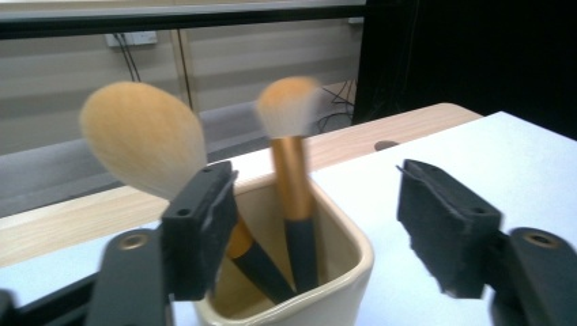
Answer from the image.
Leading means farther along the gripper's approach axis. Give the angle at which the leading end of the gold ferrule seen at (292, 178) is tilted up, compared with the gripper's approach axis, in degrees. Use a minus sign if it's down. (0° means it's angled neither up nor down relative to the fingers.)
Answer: 74
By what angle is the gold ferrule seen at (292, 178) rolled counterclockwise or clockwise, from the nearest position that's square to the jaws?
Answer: 8° counterclockwise
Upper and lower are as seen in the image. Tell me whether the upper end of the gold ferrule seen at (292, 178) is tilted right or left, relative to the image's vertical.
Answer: left
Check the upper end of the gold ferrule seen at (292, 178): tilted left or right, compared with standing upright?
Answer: left
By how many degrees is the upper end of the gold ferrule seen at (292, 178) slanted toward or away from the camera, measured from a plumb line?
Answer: 31° away
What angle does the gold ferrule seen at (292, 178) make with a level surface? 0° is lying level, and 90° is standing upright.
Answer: 58°
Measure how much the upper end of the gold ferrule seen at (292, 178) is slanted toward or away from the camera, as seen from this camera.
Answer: 5° toward
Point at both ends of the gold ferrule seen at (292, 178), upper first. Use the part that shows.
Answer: (286, 137) and (298, 220)
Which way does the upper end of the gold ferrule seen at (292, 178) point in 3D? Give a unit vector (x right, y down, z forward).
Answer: x=-0.14, y=-0.99, z=-0.03
